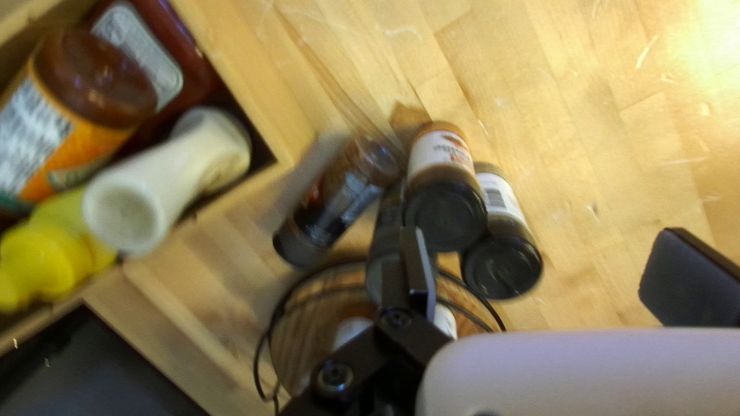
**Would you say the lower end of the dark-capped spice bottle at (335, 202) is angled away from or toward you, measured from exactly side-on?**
Away from me.

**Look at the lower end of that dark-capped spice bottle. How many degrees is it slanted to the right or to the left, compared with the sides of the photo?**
To the left by 39 degrees.

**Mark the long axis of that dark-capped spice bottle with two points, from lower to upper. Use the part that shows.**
(288, 262) and (383, 142)

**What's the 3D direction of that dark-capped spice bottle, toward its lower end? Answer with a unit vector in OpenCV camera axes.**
x=-0.59, y=0.69, z=0.41

